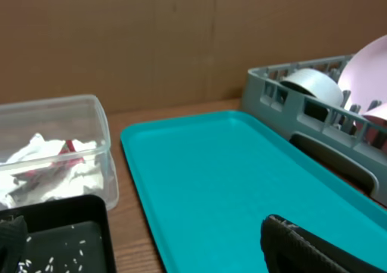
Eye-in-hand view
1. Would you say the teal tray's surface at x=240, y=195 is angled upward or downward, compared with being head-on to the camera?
up
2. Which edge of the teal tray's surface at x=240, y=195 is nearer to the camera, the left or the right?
left
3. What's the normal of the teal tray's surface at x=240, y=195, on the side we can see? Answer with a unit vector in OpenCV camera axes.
[0.08, -0.85, -0.52]
